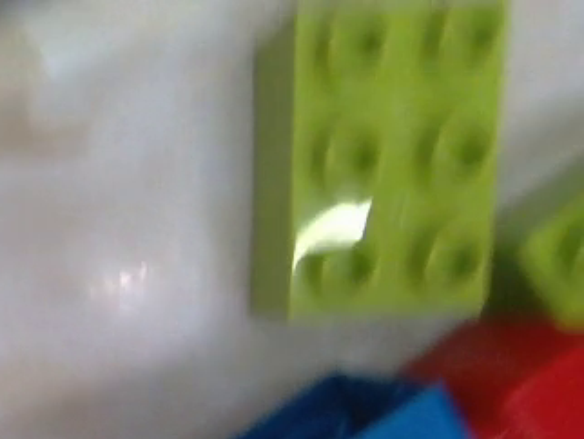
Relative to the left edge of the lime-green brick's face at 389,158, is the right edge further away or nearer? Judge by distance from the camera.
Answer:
Further away
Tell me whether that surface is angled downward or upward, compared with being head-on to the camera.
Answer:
Up
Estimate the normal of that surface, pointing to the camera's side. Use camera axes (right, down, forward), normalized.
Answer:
(0.33, -0.08, -0.94)
